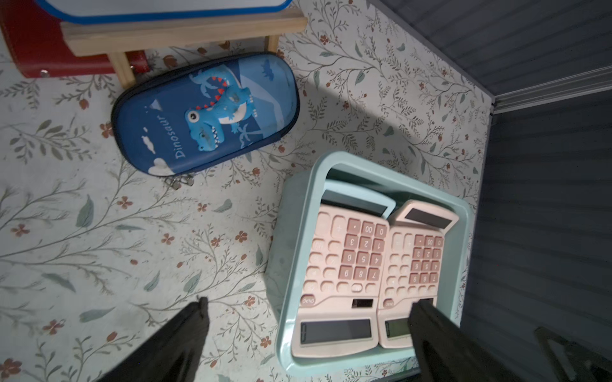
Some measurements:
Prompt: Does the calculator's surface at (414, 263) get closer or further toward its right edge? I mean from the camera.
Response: further

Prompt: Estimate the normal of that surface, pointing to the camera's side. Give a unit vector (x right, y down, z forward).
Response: [0.42, 0.05, -0.91]

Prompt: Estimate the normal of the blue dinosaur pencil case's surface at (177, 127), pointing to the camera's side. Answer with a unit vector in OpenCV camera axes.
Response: [0.38, 0.00, -0.93]

